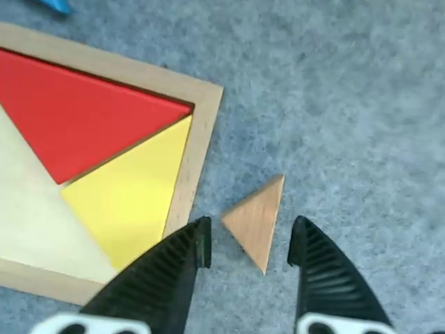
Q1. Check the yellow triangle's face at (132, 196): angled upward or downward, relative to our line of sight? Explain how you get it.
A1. Normal (right, down, forward): [-0.02, 0.25, -0.97]
Result: down

